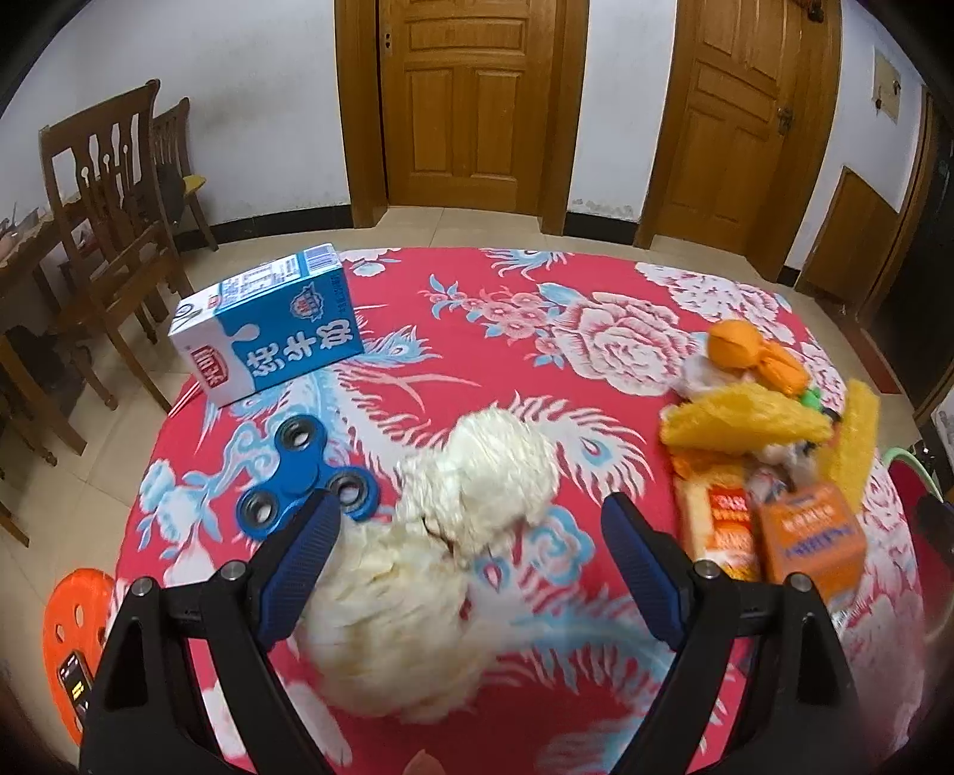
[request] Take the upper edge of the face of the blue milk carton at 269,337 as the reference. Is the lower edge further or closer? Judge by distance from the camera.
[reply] further
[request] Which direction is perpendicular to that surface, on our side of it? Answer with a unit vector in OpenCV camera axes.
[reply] [0.47, 0.66, -0.58]
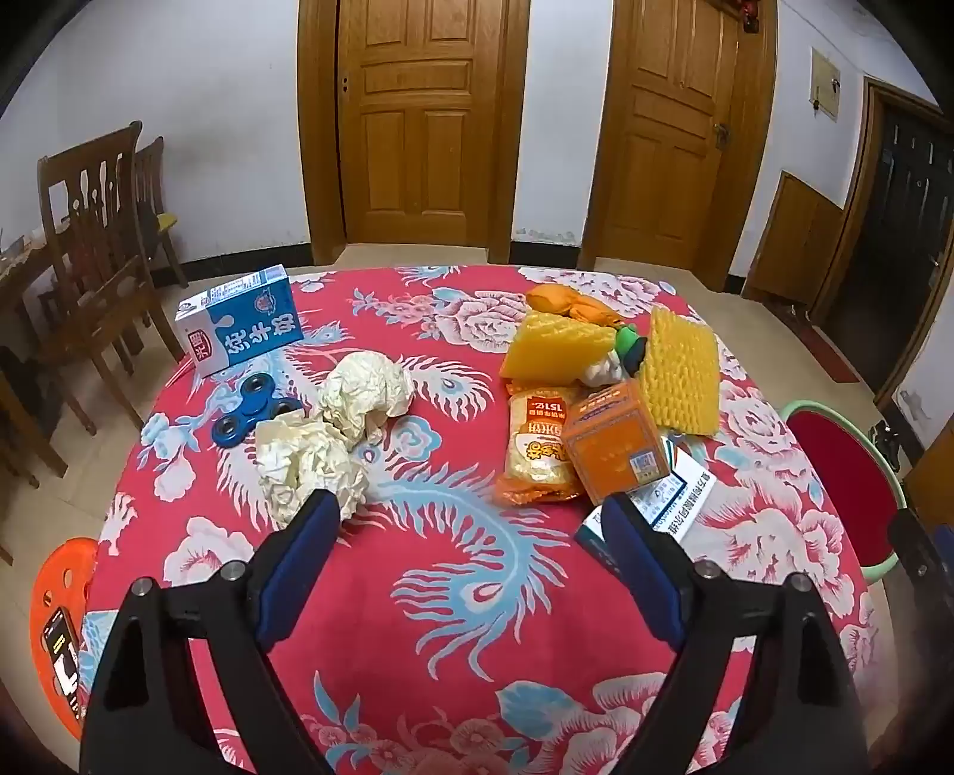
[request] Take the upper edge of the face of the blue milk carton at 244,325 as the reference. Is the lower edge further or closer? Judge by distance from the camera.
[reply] further
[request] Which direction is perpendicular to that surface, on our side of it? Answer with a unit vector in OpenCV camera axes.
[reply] [0.56, 0.59, -0.58]
